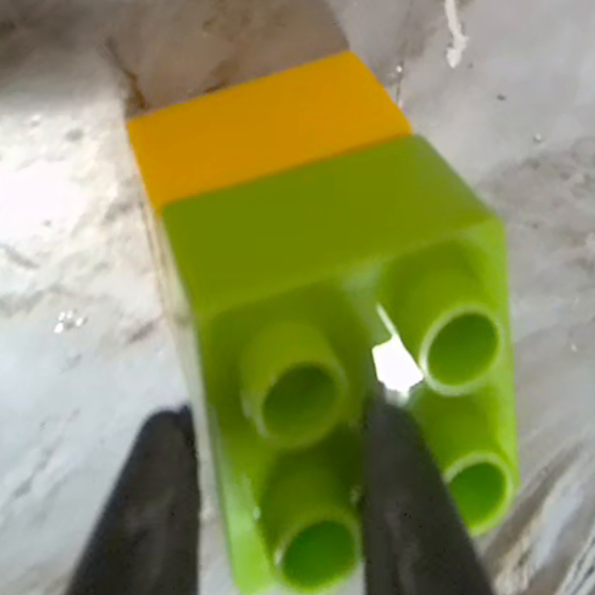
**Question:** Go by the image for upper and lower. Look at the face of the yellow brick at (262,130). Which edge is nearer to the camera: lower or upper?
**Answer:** The lower edge.

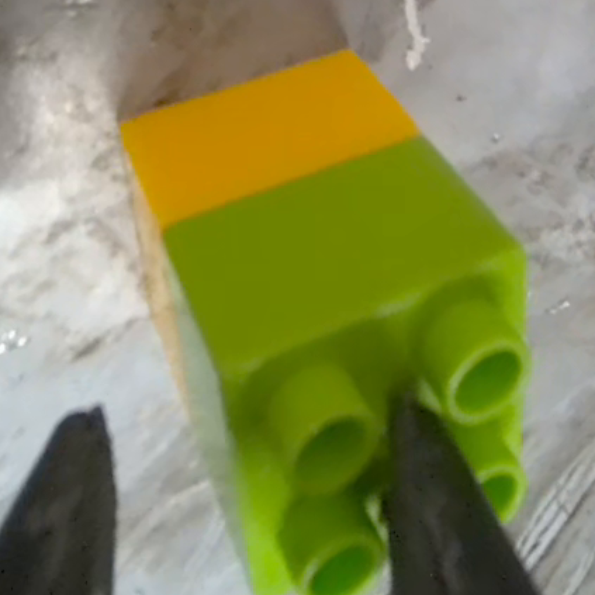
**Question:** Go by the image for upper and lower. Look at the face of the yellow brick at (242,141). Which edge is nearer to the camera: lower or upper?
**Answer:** The lower edge.

